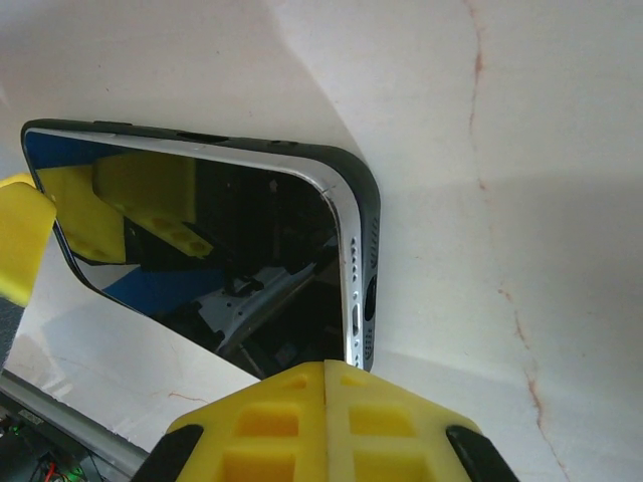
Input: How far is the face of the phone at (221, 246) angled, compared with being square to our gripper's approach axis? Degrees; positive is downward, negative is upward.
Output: 0
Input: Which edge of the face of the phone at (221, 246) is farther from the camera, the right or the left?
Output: left
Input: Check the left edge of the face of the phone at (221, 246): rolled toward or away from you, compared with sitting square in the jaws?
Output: away
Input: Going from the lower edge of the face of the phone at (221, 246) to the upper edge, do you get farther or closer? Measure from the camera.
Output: closer
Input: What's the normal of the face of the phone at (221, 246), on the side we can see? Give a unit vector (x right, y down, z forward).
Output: (-0.54, 0.38, -0.75)
